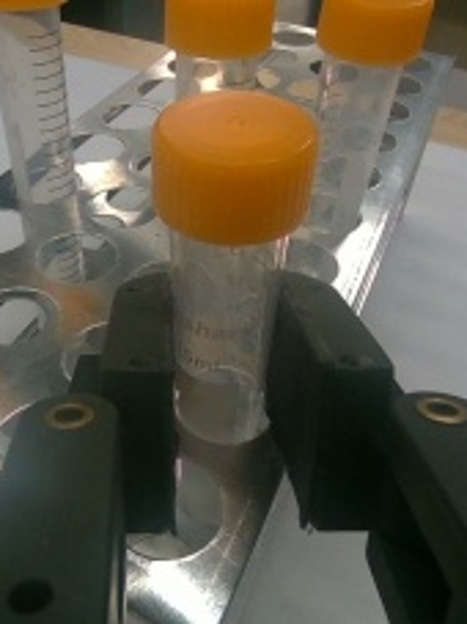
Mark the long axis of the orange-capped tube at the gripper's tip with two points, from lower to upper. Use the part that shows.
x=221, y=441 and x=234, y=92
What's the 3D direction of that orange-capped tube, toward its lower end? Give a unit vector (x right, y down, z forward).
x=-0.03, y=0.66, z=0.75
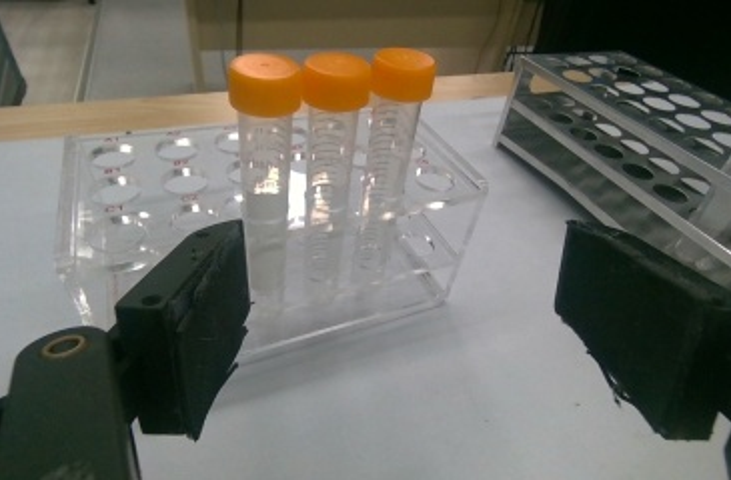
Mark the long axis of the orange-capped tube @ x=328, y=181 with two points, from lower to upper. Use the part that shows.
x=319, y=301 and x=339, y=52
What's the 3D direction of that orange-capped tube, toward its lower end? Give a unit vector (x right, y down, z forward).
x=-0.12, y=0.74, z=0.66
